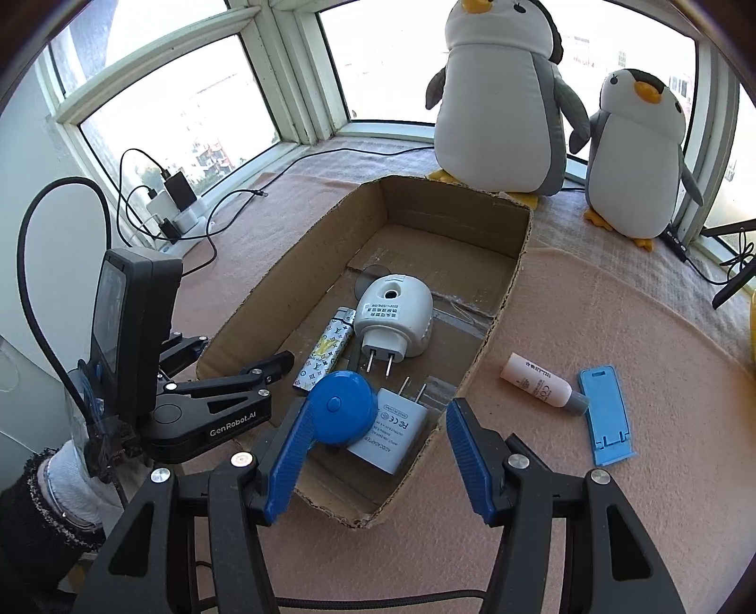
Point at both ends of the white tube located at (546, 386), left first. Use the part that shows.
(506, 363) and (586, 410)
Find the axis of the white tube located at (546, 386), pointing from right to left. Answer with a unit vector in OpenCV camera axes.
(-0.80, -0.43, 0.43)
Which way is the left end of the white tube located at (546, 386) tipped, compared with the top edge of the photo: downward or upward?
Upward.
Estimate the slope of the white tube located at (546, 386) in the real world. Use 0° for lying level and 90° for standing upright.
4°.
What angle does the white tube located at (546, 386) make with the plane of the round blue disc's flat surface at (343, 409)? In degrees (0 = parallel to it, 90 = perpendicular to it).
14°.
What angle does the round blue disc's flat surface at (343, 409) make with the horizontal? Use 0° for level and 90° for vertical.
10°.
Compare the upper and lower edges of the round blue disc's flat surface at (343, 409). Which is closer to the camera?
The lower edge.
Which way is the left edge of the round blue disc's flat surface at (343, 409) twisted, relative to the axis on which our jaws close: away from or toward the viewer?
Away from the viewer.
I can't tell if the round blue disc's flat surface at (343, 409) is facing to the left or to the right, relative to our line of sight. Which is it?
To the left.
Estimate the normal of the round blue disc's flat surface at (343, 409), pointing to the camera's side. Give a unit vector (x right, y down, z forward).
(-0.36, -0.60, -0.71)
